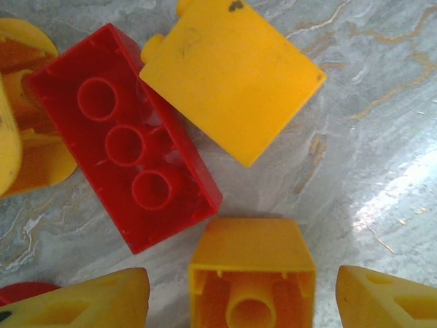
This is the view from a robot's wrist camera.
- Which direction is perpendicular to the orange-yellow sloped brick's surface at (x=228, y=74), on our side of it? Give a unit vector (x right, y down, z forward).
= [-0.13, 0.14, -0.98]
